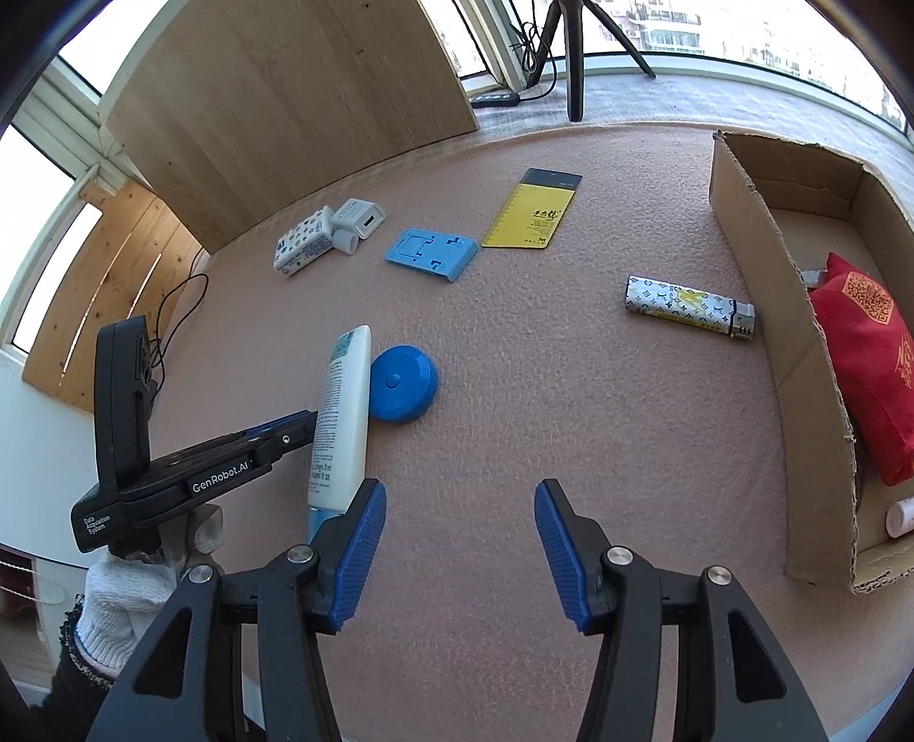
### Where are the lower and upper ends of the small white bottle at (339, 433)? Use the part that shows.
(323, 543) and (362, 324)

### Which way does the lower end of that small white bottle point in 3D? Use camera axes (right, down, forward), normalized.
[-0.10, 0.91, -0.40]

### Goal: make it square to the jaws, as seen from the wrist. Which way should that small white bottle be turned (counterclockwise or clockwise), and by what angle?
turn it CCW by 7°

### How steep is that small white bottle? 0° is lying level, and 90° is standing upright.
0°

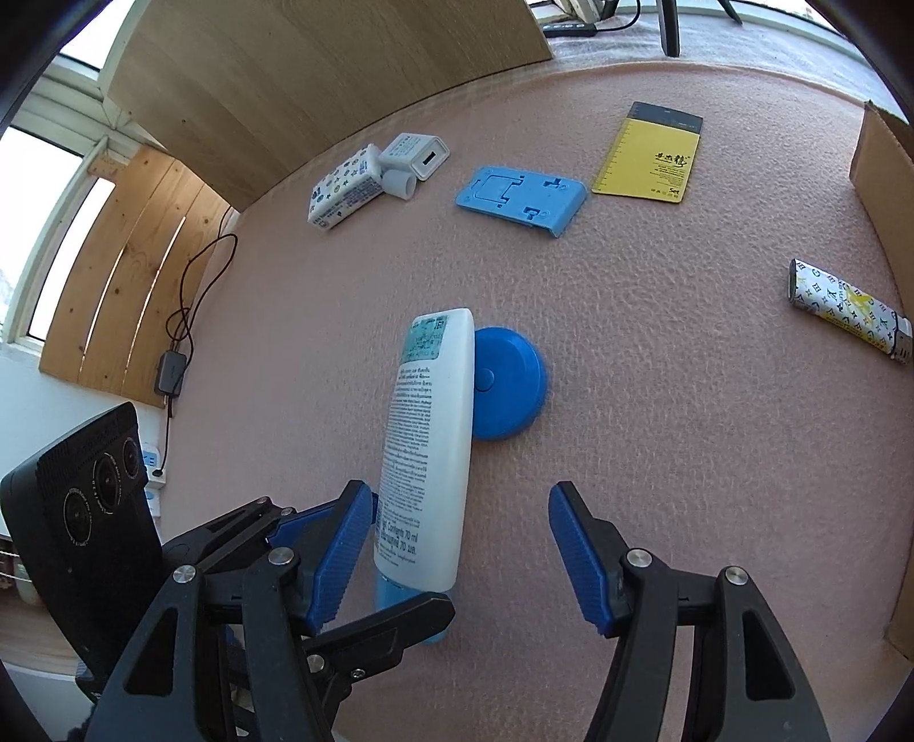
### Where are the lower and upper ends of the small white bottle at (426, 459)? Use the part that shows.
(412, 612) and (443, 305)

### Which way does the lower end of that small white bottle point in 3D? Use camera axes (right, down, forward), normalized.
[-0.10, 0.98, -0.18]

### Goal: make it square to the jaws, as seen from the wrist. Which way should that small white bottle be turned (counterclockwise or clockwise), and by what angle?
turn it CCW by 6°

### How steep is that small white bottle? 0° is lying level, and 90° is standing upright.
4°

